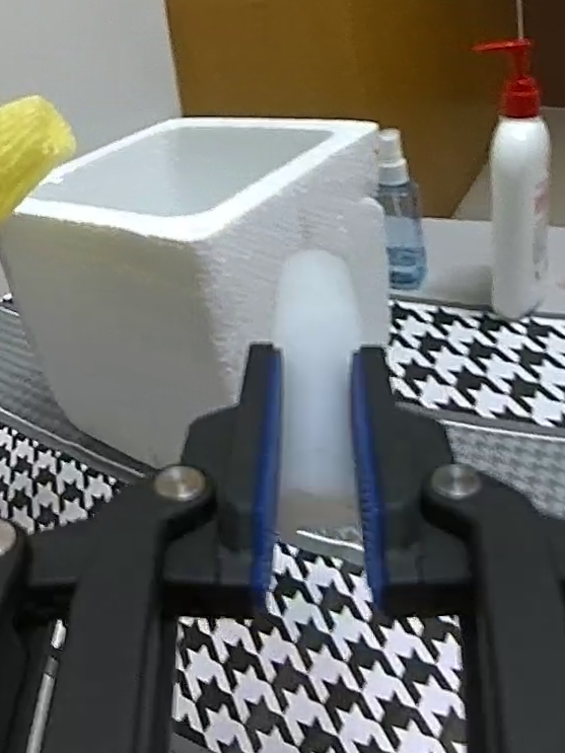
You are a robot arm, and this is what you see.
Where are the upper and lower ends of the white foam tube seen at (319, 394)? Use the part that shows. (318, 249) and (320, 537)
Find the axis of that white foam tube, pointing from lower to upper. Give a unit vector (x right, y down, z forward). (0.04, -0.78, 0.62)
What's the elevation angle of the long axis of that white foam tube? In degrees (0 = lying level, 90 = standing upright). 13 degrees
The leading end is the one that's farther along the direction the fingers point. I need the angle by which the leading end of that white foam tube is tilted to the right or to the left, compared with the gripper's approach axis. 0 degrees
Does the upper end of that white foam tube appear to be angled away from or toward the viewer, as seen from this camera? away
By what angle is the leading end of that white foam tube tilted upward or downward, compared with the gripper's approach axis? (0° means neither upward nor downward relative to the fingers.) up by 20 degrees
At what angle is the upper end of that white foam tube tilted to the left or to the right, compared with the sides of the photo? 0 degrees
